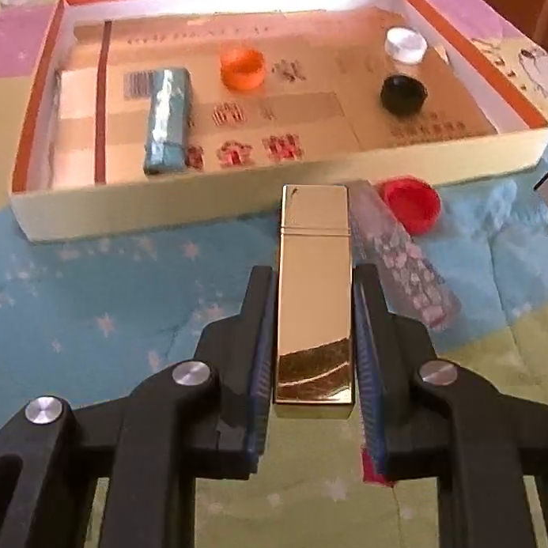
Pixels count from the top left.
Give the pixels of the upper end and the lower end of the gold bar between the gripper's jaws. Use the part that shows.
(315, 184) and (313, 417)
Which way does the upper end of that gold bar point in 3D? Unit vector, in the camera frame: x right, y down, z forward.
[0.05, -0.90, 0.44]
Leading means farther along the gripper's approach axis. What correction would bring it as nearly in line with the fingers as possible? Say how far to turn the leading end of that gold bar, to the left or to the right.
Turn it to the left by 1°
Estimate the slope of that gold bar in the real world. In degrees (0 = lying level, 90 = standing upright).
8°
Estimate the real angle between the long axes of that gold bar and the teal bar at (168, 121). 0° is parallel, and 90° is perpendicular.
12°
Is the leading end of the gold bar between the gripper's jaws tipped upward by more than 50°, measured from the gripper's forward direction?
No
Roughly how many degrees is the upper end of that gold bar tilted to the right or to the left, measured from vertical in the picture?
To the right by 1°
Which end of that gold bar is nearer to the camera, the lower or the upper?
The lower end
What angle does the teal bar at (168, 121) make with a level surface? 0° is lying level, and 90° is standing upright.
2°
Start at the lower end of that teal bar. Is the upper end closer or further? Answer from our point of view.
Further
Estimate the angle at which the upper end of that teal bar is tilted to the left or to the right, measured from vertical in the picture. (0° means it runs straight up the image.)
To the right by 3°
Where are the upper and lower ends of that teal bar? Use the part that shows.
(171, 67) and (166, 175)
